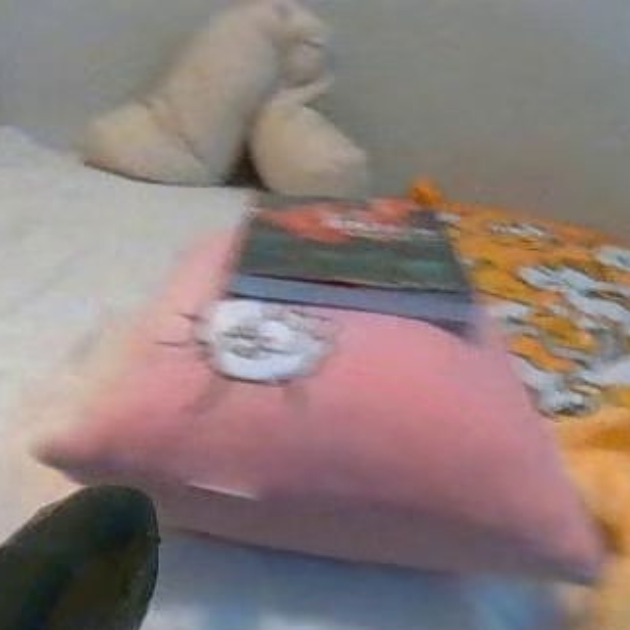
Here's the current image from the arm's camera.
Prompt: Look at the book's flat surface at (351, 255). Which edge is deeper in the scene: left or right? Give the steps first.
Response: Normal (right, down, forward): (0.08, -0.92, -0.38)
Result: The right edge

